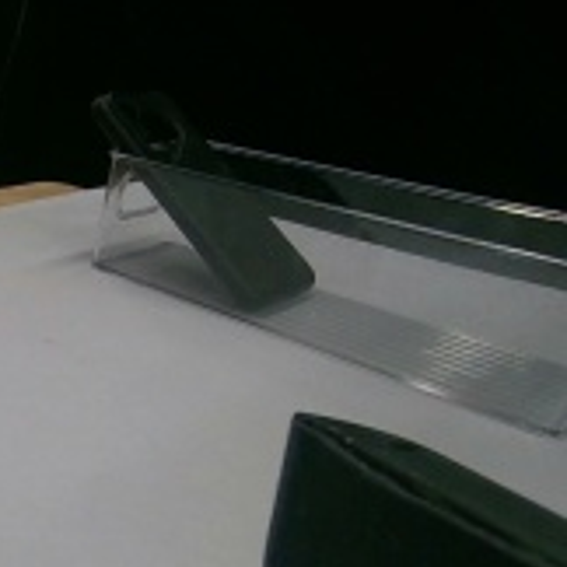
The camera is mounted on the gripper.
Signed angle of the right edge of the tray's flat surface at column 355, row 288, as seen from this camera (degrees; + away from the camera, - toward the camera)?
-21
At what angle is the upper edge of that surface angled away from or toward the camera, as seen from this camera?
toward the camera by 12°
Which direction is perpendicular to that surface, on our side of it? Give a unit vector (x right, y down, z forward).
[-0.42, 0.18, -0.89]
